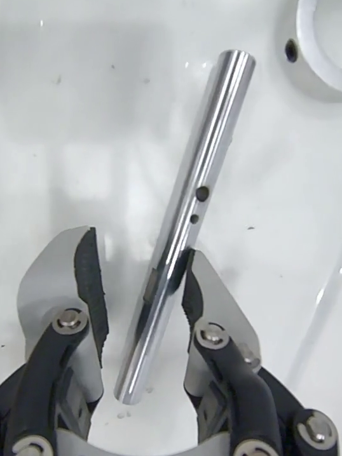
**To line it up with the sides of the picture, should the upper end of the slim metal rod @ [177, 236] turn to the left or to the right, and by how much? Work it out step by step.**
Ends: upper [237, 50]; lower [123, 402]
Result: turn it 18 deg to the left

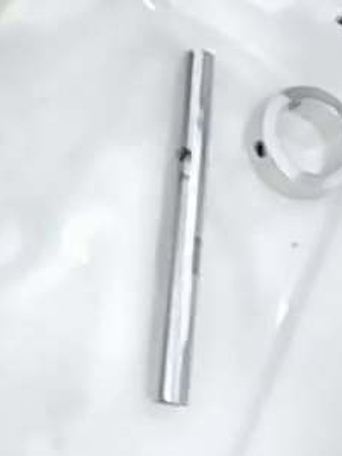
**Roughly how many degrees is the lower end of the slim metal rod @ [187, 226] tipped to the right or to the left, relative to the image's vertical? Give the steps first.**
Ends: lower [172, 405]; upper [201, 50]
Result: 5 deg to the left

